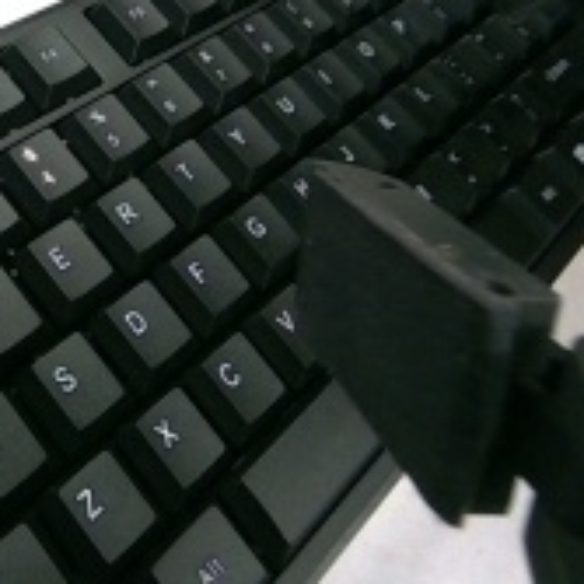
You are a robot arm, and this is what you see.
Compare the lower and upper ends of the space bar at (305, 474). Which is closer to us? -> the lower end
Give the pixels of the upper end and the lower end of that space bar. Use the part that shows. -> (363, 408) and (246, 540)
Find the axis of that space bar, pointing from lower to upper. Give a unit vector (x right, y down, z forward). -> [0.56, -0.52, 0.65]
